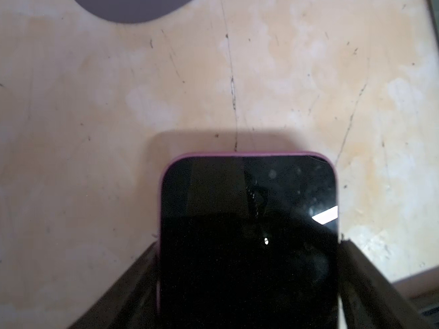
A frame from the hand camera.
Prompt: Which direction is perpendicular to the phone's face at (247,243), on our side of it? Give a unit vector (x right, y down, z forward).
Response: [-0.07, 0.05, -1.00]

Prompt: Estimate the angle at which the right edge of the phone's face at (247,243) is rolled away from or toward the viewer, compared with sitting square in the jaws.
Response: away by 3°

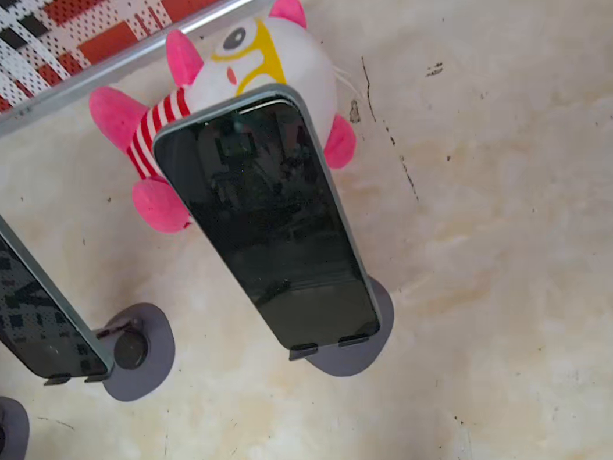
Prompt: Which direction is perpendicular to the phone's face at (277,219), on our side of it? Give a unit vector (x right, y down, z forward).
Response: [-0.09, 0.59, -0.80]

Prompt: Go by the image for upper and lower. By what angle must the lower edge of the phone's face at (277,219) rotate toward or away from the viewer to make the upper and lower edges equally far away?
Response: turn it toward the viewer by 35°

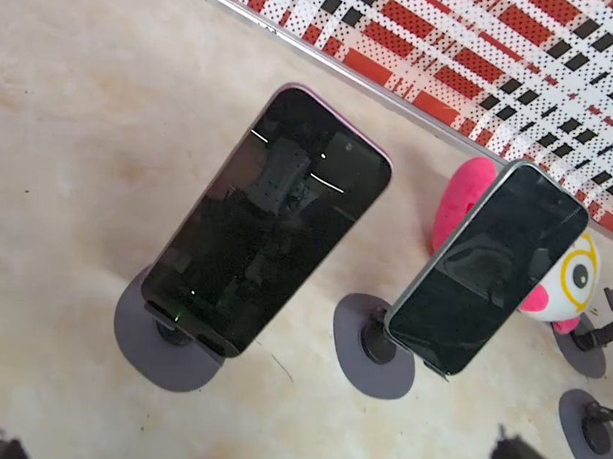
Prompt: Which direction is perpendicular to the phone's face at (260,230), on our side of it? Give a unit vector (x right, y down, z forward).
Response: [-0.01, 0.43, -0.90]

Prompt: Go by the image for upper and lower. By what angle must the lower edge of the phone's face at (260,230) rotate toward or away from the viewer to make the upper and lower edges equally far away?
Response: turn it toward the viewer by 26°

